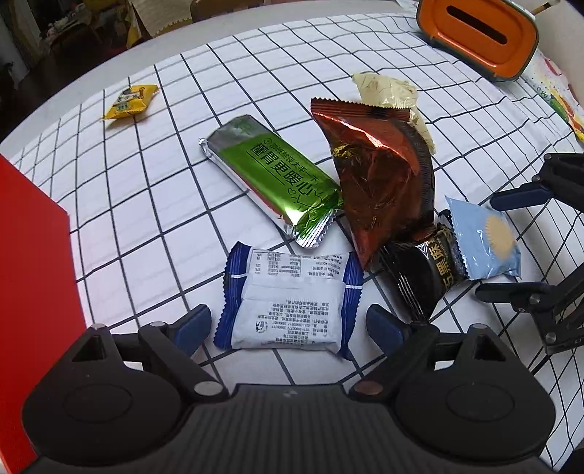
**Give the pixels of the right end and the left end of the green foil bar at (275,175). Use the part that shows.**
(333,230) and (216,123)

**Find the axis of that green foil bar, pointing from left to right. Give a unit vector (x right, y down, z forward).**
[0.68, 0.69, -0.25]

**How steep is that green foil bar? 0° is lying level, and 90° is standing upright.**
2°

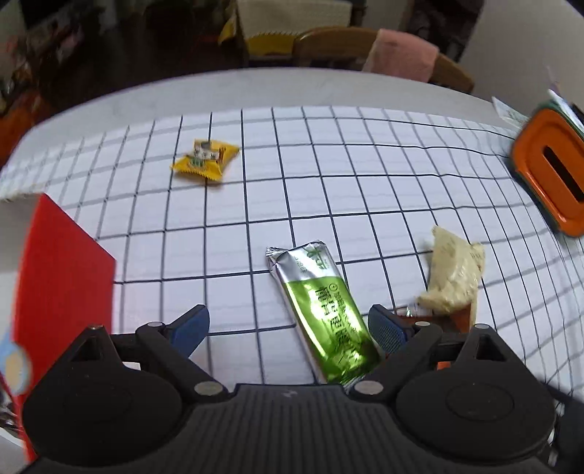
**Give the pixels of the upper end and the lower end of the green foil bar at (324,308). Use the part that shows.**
(292,237) and (356,378)

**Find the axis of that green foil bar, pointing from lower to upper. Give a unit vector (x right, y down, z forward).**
[-0.38, -0.83, 0.40]

